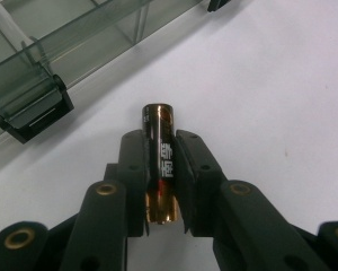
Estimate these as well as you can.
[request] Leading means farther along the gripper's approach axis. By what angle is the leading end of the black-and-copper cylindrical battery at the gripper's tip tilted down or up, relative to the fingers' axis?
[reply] 61° up
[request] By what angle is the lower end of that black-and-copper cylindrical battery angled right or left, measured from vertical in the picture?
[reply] 2° right
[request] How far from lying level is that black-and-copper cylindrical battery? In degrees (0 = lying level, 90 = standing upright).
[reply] 2°
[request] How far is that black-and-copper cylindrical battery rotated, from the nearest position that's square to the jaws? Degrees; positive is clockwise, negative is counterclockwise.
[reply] -1
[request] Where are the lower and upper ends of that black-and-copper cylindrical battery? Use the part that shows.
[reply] <162, 224> and <158, 104>
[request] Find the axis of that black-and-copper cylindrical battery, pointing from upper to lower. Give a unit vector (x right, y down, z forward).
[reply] [0.04, 0.98, -0.20]
